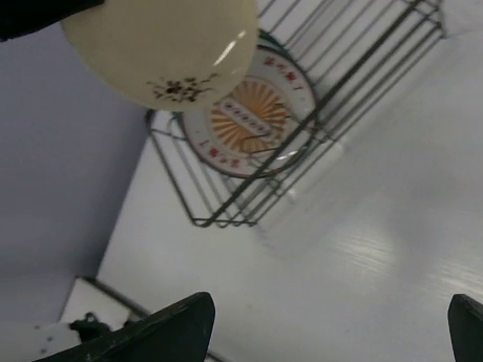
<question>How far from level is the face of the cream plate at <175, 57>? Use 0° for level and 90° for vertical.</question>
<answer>63°</answer>
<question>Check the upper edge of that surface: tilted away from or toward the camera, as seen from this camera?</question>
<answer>toward the camera</answer>
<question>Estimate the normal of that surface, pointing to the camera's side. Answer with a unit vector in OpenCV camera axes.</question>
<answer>[0.03, 0.42, -0.91]</answer>
